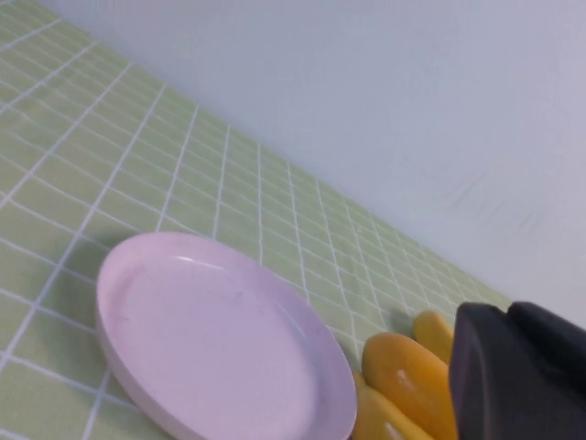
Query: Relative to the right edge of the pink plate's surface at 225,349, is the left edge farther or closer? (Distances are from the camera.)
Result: Closer.
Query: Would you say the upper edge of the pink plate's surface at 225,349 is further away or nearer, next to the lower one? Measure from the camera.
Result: Further away.
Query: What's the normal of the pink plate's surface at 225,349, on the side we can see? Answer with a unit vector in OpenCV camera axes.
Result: [0.56, -0.75, -0.37]
